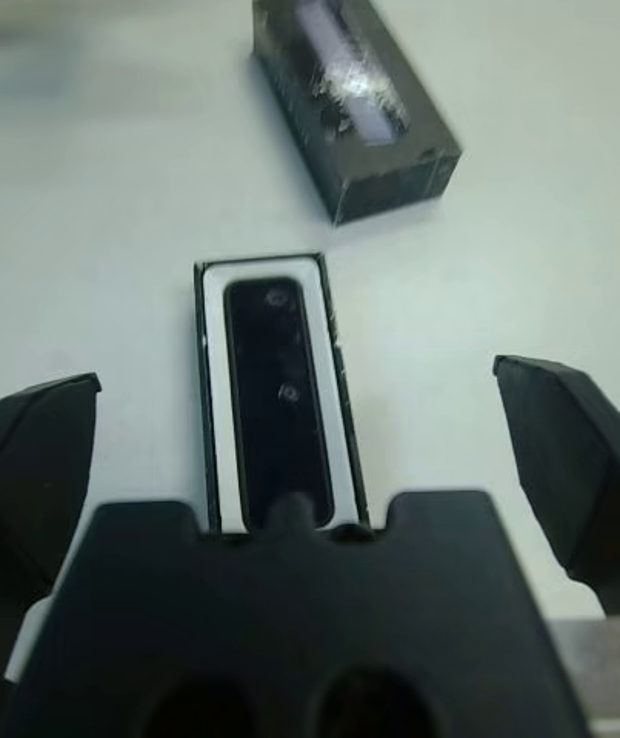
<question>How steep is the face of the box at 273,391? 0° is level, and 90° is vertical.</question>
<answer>0 deg</answer>
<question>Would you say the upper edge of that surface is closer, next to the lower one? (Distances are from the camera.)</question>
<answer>no</answer>
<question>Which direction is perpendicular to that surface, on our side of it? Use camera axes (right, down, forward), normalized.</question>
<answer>x=0.07, y=-0.36, z=-0.93</answer>
